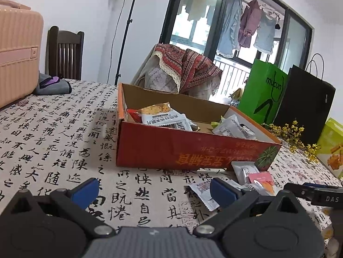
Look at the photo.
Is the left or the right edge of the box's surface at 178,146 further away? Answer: Right.
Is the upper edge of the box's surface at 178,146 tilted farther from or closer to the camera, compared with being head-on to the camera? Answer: Closer.
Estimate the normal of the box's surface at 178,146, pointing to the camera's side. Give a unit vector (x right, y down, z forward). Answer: (0.25, 0.50, -0.83)
